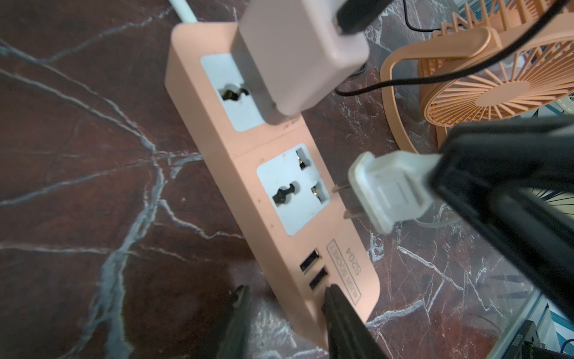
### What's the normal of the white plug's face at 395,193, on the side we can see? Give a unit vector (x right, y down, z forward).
[-0.54, 0.48, -0.69]

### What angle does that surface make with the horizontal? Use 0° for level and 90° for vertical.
80 degrees.

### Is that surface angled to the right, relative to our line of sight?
No.

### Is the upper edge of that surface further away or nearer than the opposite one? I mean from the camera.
Nearer.

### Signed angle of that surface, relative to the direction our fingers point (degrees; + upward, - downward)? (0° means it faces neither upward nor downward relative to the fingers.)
-8

